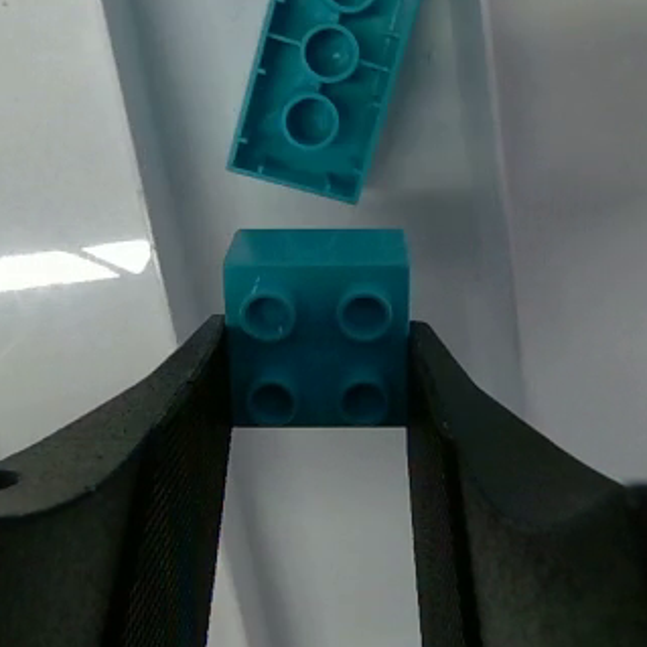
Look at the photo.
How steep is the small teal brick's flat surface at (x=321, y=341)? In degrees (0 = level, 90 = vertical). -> 4 degrees.
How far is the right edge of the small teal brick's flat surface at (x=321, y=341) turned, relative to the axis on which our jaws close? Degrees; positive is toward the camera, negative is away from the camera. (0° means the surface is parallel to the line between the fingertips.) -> -3
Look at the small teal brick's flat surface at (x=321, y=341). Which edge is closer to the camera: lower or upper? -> The upper edge.
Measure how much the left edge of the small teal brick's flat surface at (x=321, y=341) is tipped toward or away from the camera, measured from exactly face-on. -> 0 degrees.
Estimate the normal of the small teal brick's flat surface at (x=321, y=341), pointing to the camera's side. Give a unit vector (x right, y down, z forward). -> [0.00, 0.31, -0.95]
